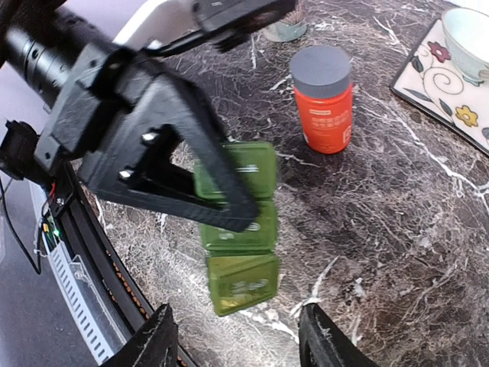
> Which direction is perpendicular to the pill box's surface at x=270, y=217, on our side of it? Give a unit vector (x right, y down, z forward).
x=0.06, y=0.20, z=-0.98
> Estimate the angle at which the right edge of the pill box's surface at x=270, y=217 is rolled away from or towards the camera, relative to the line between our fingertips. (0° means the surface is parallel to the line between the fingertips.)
2 degrees away
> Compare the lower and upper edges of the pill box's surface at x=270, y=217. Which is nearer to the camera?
upper
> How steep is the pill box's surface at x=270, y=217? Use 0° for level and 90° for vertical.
40 degrees
